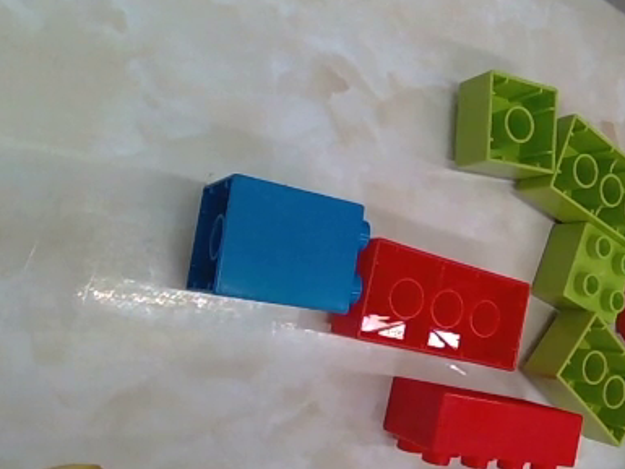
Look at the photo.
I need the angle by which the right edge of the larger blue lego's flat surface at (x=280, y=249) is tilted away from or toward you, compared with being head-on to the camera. away by 20°
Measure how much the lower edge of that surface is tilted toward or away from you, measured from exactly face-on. toward by 3°
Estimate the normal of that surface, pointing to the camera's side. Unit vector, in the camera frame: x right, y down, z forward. x=0.39, y=-0.07, z=-0.92
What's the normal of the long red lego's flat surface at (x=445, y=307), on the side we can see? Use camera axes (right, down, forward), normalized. x=0.38, y=0.04, z=-0.93
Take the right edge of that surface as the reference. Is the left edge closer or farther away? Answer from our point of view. closer
